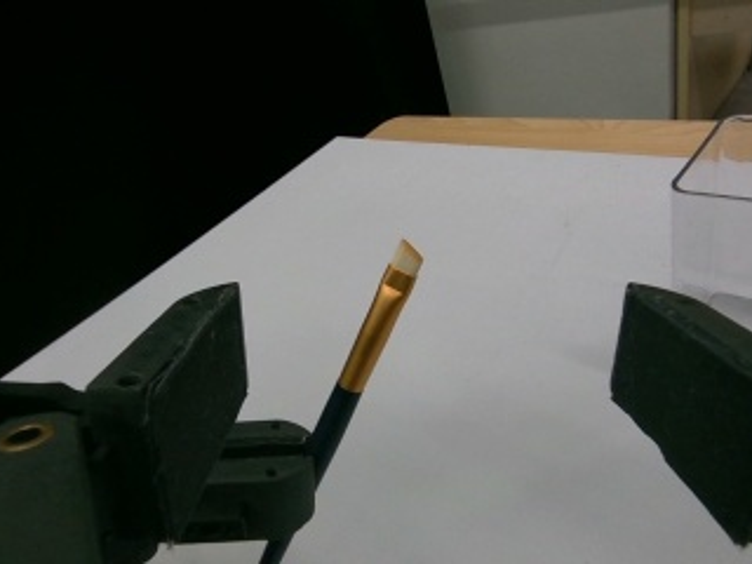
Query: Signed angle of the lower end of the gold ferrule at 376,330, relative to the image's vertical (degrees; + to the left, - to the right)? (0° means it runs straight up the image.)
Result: 24
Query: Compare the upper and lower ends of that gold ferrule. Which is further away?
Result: The lower end.
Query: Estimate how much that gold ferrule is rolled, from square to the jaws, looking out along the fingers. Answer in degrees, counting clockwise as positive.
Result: 22
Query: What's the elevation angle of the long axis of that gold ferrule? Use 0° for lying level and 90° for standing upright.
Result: 45 deg.
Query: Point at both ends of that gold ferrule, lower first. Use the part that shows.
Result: 348,391 and 402,271
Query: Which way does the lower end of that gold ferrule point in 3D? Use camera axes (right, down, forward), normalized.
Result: (-0.38, 0.88, 0.30)
